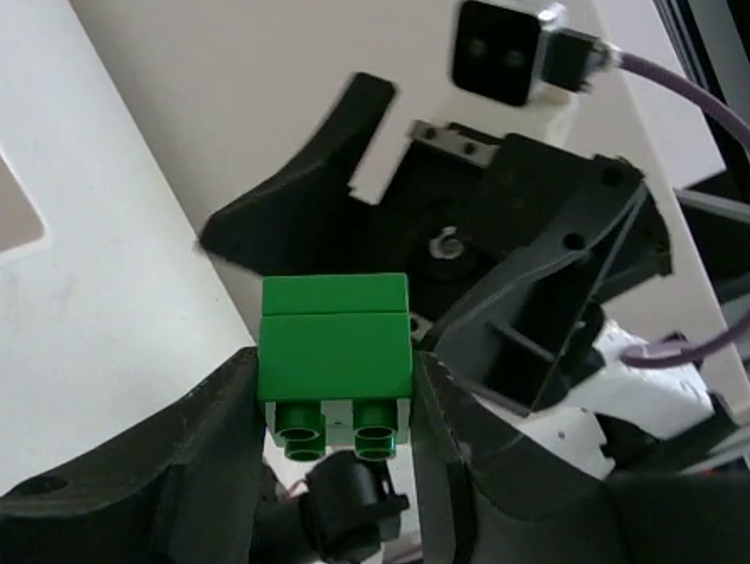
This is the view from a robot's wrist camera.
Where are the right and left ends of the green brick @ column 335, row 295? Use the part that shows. column 407, row 293 and column 262, row 298
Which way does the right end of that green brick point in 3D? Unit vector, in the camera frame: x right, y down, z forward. (1.00, -0.04, 0.03)
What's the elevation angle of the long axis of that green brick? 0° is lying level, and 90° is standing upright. 65 degrees
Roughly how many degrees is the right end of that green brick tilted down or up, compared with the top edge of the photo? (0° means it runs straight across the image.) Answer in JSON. {"direction": "up", "degrees": 2}
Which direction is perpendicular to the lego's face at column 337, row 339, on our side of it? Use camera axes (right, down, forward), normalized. (0.01, -0.47, -0.88)
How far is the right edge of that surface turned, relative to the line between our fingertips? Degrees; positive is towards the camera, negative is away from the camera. -1
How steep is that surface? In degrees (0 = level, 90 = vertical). 69 degrees
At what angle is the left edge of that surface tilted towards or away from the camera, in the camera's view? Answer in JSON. {"direction": "away", "degrees": 3}
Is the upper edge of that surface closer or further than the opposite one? further
